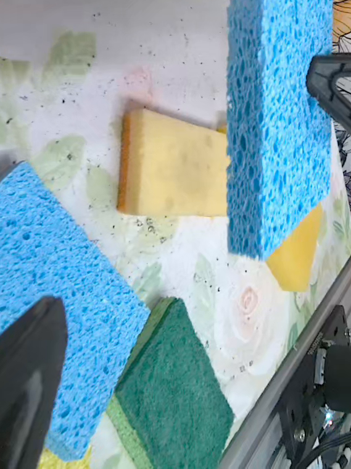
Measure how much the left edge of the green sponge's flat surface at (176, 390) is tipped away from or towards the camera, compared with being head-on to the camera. towards by 51°
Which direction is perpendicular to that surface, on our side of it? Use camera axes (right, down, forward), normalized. [0.76, -0.01, -0.66]
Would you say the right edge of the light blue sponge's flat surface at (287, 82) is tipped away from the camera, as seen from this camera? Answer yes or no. yes
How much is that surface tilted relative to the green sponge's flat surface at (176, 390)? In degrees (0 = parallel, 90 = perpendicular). 14°
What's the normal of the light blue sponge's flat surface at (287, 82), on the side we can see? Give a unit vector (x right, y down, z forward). [0.77, 0.22, -0.60]
